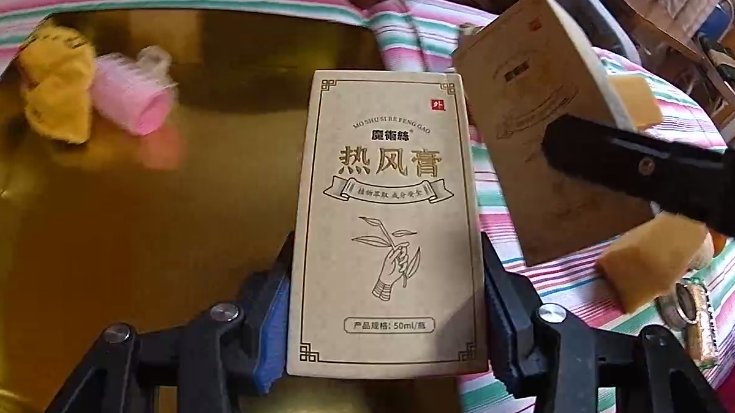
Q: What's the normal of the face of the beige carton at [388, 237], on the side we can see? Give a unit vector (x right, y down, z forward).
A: (-0.01, -0.34, -0.94)
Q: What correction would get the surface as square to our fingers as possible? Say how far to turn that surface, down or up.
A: Turn it down by 45 degrees.
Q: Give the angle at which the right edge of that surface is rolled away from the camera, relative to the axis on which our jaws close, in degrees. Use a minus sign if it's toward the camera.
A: 1
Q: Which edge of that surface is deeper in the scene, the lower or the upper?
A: The upper edge.
